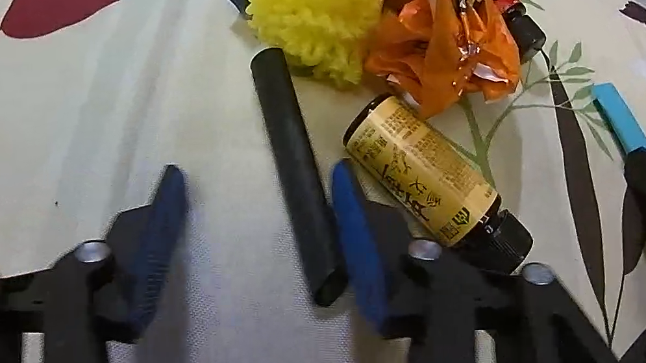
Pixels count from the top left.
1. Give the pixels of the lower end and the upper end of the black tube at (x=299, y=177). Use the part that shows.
(x=333, y=304) and (x=263, y=49)
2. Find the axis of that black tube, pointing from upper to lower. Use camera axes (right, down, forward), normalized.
(0.27, 0.89, -0.37)
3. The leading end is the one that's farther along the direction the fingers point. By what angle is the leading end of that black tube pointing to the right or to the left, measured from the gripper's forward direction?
13 degrees left
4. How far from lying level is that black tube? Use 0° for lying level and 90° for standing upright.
2 degrees
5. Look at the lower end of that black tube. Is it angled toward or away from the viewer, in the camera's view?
Toward
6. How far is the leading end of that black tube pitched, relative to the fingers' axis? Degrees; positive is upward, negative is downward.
35
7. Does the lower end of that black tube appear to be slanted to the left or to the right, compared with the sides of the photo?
Right
